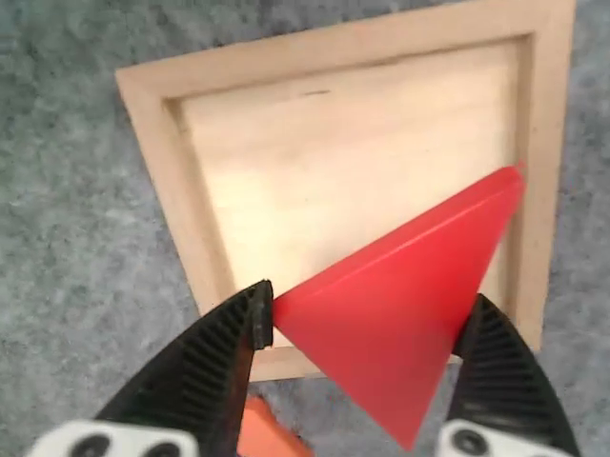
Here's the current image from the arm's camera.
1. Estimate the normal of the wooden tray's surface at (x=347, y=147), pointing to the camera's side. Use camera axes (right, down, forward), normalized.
[-0.06, 0.47, -0.88]
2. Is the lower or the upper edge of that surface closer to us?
Upper
